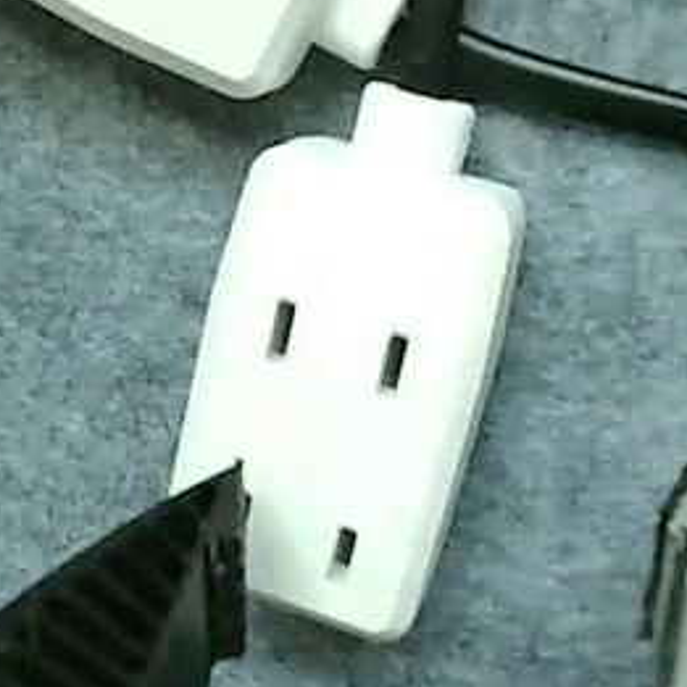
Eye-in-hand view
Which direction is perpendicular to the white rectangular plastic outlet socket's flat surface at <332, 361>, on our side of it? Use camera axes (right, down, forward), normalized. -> [-0.26, 0.16, -0.95]
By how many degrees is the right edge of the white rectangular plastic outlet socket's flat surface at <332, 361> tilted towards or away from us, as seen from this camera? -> 16 degrees towards
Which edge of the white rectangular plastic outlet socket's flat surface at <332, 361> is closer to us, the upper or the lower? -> Upper
